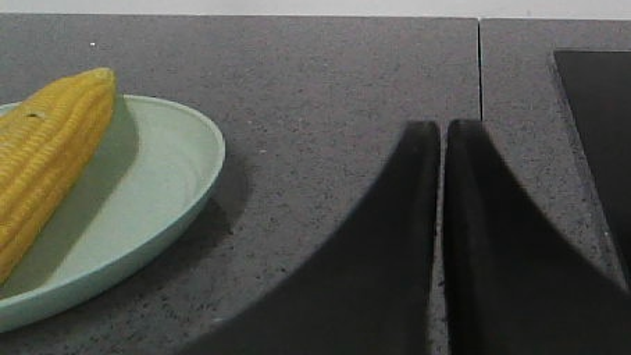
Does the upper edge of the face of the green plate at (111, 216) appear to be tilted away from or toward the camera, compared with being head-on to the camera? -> away
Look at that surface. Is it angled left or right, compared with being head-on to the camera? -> left
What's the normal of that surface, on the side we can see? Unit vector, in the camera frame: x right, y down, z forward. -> (-0.12, -0.84, -0.53)
